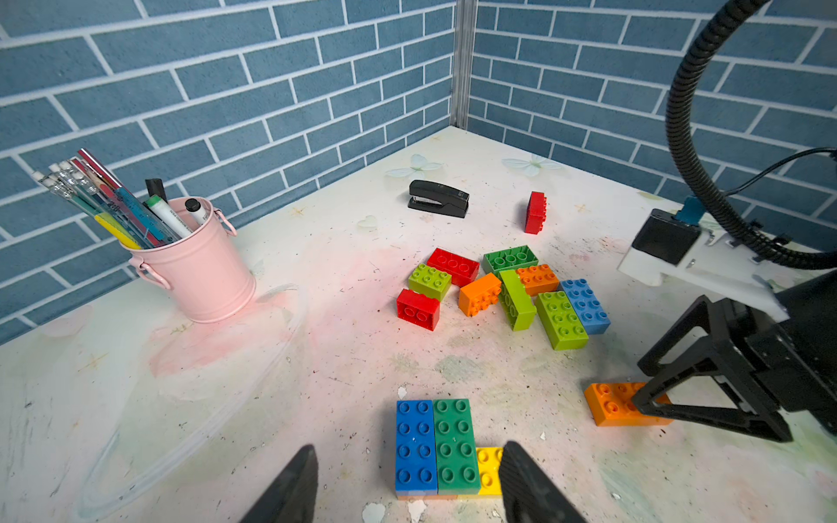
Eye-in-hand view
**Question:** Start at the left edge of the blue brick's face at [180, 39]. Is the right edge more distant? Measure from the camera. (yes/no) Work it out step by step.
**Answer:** Normal (right, down, forward): x=0.68, y=0.49, z=-0.55
Result: Yes.

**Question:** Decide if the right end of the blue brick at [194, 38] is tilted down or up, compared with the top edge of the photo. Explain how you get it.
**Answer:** Ends: right [271, 24]; left [103, 55]
Result: Up.

